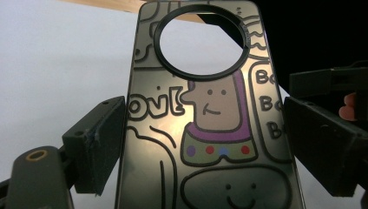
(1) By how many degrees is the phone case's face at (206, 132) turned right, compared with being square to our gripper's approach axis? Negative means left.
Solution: -1
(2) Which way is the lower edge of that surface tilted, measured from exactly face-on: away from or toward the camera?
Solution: toward
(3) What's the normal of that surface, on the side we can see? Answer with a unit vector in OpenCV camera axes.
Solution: [-0.01, -0.41, -0.91]
